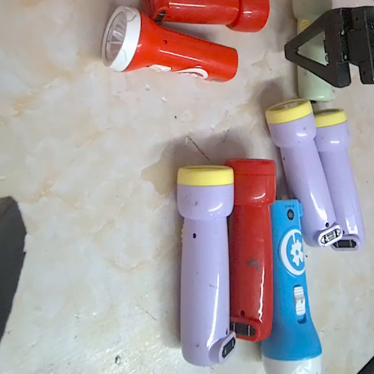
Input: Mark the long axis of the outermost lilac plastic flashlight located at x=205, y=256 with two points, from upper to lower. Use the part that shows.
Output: x=204, y=165 and x=206, y=366
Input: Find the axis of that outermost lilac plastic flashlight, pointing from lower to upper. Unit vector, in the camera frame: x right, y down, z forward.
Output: (-0.02, -0.99, -0.15)
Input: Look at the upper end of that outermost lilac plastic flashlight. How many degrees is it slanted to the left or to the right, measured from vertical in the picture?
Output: left by 1 deg
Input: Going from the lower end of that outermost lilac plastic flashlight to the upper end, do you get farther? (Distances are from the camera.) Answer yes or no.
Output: no
